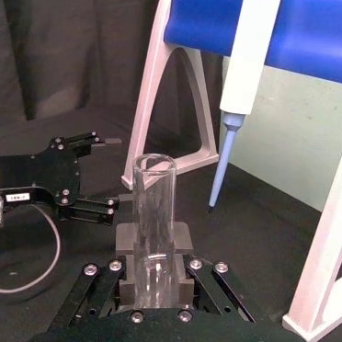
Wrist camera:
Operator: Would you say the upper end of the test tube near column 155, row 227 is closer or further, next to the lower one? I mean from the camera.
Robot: closer
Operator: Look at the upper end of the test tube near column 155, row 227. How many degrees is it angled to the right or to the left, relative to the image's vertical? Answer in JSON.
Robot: {"direction": "none", "degrees": 0}
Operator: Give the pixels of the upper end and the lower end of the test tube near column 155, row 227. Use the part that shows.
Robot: column 155, row 153 and column 155, row 308
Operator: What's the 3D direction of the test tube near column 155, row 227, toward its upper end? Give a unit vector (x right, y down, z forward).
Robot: (0.02, -0.93, -0.36)
